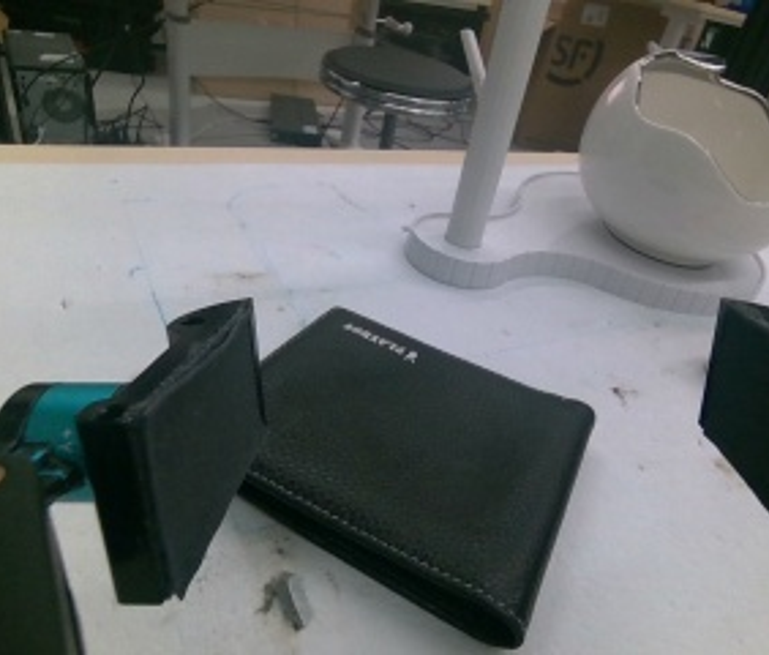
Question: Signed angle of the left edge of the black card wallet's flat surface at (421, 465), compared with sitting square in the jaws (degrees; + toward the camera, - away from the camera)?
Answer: 11

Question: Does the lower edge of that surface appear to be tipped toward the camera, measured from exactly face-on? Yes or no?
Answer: yes

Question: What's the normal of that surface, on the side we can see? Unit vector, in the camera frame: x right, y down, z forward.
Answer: x=0.14, y=-0.81, z=-0.57

